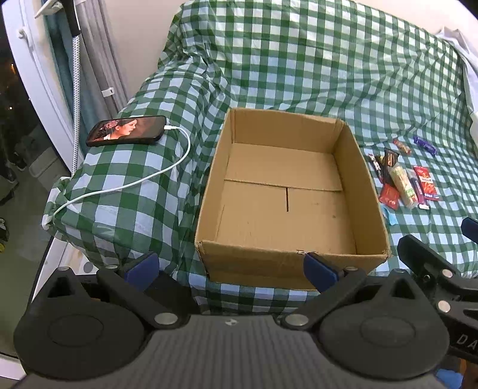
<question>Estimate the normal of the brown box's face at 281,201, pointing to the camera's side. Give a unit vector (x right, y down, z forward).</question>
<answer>(0.00, -0.63, -0.78)</answer>
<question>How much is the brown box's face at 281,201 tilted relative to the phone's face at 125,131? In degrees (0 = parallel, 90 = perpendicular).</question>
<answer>4°.</answer>
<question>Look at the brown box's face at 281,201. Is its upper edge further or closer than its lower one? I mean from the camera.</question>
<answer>Further.</answer>
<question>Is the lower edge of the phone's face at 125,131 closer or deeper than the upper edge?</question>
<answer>Closer.</answer>
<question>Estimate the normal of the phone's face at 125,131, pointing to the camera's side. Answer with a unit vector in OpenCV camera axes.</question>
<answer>(0.08, -0.63, -0.77)</answer>
